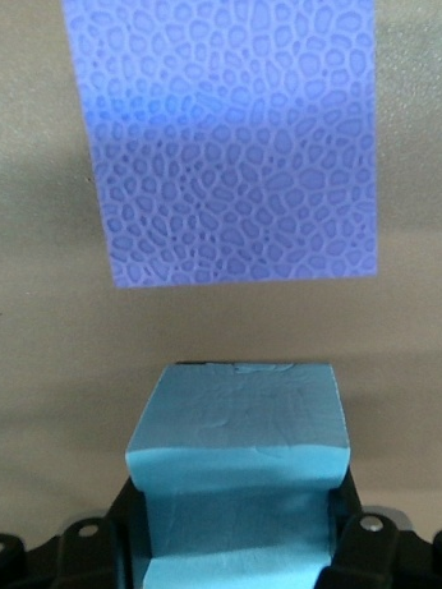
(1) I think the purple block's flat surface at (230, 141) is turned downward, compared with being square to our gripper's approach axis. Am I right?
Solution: Yes.
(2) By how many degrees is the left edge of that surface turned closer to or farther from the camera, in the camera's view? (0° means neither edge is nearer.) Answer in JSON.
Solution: {"direction": "farther", "degrees": 8}
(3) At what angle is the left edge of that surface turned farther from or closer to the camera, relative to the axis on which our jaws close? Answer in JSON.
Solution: {"direction": "farther", "degrees": 4}
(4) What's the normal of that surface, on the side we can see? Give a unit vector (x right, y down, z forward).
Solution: (-0.16, 0.32, -0.93)
